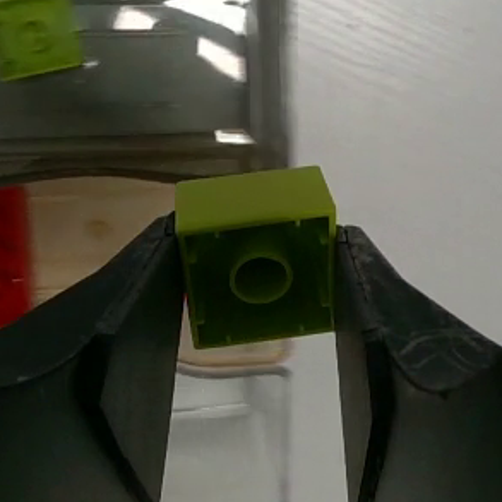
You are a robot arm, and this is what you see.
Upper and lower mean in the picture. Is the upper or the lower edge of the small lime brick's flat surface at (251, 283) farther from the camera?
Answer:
the lower edge
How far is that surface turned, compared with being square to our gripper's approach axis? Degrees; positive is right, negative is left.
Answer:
7
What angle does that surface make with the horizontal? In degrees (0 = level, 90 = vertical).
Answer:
10°
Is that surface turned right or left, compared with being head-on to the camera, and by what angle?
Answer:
right by 4°
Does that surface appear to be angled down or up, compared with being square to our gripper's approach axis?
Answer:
up
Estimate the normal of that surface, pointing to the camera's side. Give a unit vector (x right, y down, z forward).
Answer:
x=0.06, y=0.52, z=-0.85
